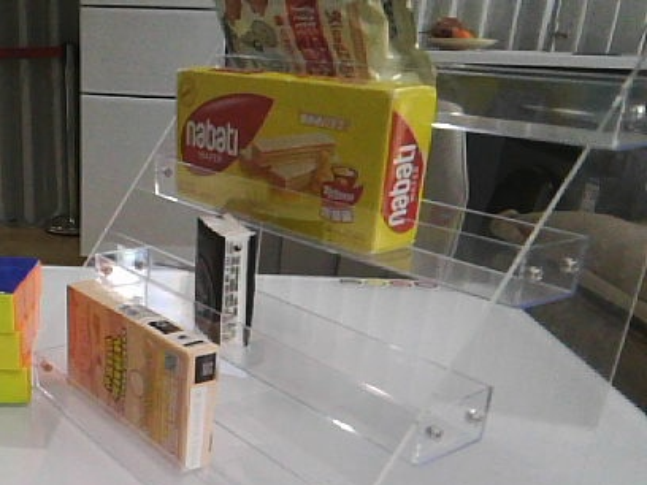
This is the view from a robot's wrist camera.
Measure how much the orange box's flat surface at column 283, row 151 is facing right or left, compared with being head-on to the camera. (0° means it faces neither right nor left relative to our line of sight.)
left by 46 degrees
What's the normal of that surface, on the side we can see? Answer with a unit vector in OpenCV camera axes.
x=-0.69, y=0.14, z=-0.72
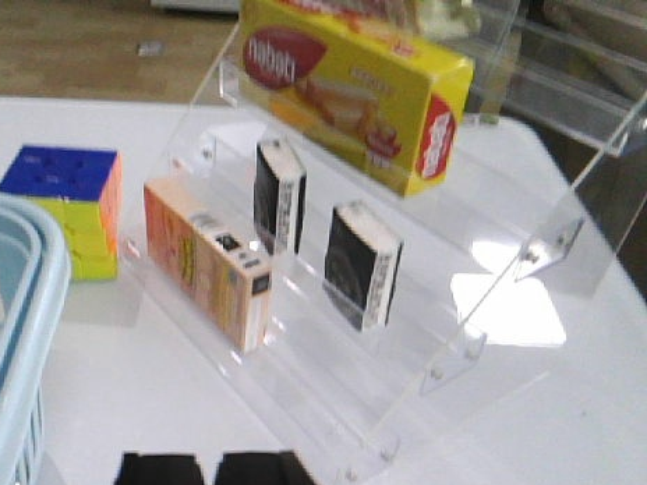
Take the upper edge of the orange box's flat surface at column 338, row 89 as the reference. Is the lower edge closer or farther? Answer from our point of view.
farther
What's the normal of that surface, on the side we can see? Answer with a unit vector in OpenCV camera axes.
x=-0.75, y=0.34, z=-0.57
